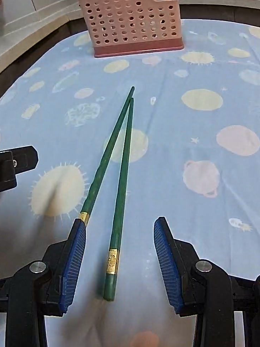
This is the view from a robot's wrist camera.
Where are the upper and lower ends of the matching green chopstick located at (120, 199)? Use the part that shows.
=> (132, 97) and (108, 300)
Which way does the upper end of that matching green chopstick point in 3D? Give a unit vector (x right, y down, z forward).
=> (0.08, -0.78, 0.62)
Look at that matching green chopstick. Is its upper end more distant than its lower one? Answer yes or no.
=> yes
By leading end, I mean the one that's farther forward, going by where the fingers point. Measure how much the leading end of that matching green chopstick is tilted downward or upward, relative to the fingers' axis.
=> up by 37 degrees
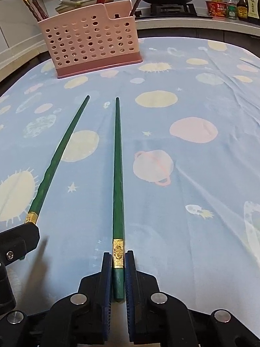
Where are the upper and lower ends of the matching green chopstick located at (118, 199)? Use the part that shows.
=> (117, 97) and (119, 301)
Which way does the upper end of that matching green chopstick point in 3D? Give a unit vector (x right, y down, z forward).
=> (-0.04, -0.71, 0.70)
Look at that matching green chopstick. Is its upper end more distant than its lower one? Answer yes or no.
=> yes
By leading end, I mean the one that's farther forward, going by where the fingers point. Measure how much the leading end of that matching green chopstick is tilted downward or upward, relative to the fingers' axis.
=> up by 40 degrees
